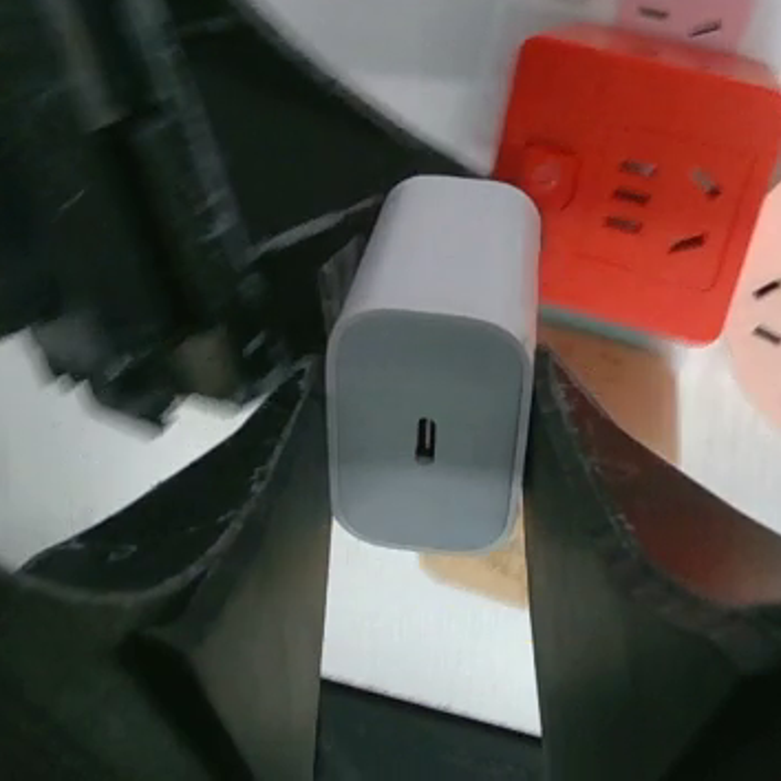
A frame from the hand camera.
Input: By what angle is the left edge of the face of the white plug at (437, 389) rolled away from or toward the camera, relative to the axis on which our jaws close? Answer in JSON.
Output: {"direction": "away", "degrees": 8}
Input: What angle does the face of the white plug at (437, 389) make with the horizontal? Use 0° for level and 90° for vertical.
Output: 11 deg
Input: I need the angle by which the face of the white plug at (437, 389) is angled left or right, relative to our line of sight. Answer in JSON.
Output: {"direction": "left", "degrees": 10}
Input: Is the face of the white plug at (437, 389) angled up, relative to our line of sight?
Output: no
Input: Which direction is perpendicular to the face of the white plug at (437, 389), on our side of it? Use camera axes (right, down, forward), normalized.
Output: (-0.19, 0.53, -0.83)
